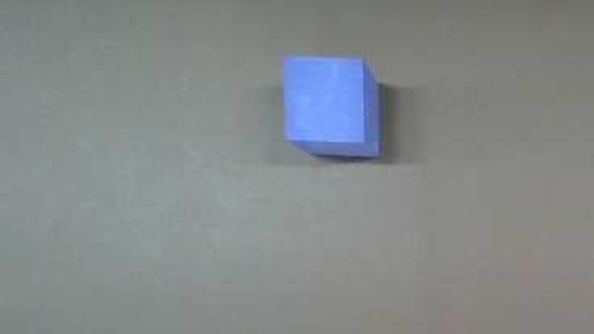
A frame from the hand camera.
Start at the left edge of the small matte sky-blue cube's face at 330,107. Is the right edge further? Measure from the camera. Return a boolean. False
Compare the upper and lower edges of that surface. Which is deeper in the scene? The upper edge.
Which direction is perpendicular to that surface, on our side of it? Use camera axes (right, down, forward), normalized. [-0.30, -0.11, -0.95]
